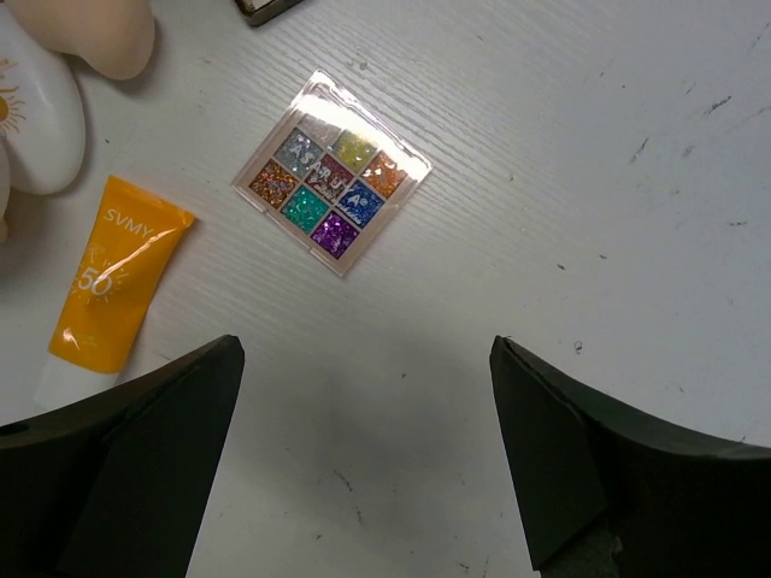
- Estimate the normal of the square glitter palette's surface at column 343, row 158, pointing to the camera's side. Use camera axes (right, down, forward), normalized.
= x=0.01, y=0.10, z=-1.00
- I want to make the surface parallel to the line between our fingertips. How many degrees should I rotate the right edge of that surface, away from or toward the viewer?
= Turn it 1° toward the viewer.
